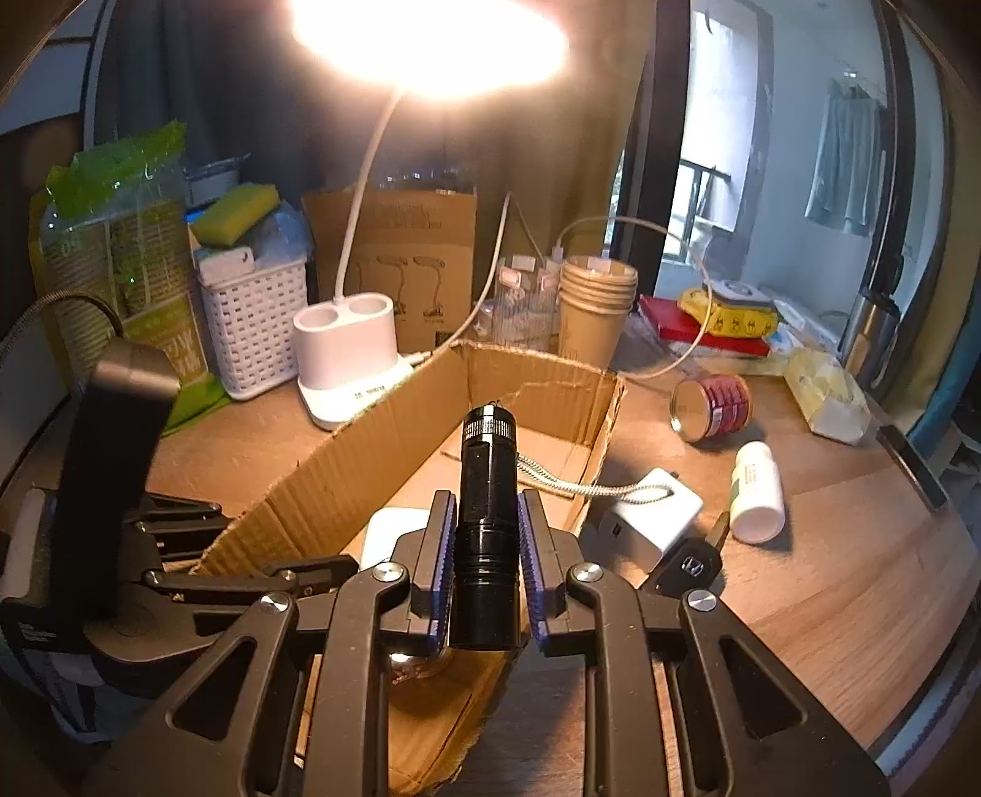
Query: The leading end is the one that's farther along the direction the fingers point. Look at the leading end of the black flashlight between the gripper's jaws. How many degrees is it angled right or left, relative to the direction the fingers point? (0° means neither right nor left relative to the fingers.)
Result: right by 3°
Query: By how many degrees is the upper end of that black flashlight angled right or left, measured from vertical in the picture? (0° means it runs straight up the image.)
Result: right by 3°
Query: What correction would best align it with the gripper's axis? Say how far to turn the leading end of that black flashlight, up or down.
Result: turn it down by 34°
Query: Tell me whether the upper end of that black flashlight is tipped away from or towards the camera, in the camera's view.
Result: away from the camera
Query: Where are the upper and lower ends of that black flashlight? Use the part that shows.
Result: (494, 403) and (482, 650)
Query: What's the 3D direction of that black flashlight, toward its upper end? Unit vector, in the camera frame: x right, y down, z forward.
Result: [0.04, -0.75, 0.66]
